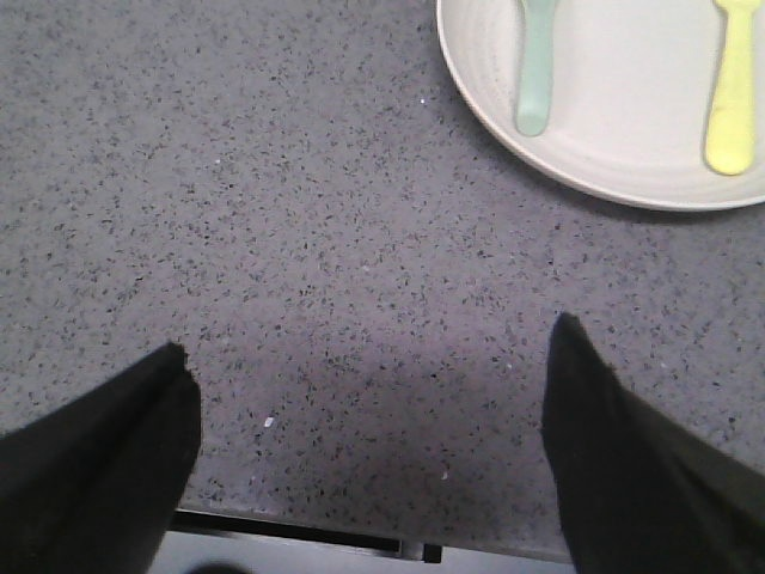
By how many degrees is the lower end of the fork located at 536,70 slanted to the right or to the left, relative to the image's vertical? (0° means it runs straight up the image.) 5 degrees left
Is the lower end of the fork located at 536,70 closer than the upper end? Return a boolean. True
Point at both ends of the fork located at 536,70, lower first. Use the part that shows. 530,135 and 542,0
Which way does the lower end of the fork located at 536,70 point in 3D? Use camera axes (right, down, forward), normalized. x=-0.17, y=0.92, z=-0.36
